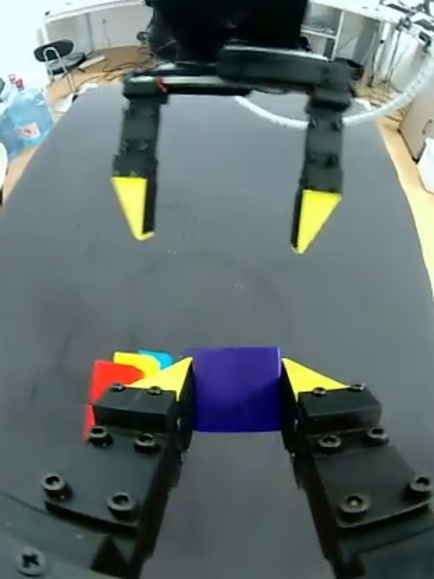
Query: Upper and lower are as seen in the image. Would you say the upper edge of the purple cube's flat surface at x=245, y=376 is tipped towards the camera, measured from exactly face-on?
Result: nope
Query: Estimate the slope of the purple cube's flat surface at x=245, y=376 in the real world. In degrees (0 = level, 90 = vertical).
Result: 17°
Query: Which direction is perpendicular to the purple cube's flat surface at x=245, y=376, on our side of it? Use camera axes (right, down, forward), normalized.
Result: x=-0.06, y=-0.63, z=-0.77
